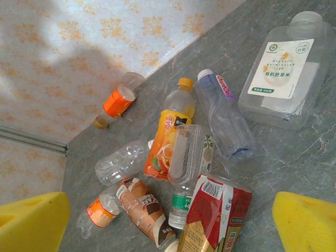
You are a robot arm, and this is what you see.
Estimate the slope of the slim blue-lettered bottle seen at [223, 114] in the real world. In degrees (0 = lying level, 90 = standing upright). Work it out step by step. Ends: upper [203, 69]; lower [242, 160]
Axis, lower to upper (right, down, forward): [-0.17, -0.80, 0.58]
Up: [-0.66, -0.34, -0.67]
Result: 0 deg.
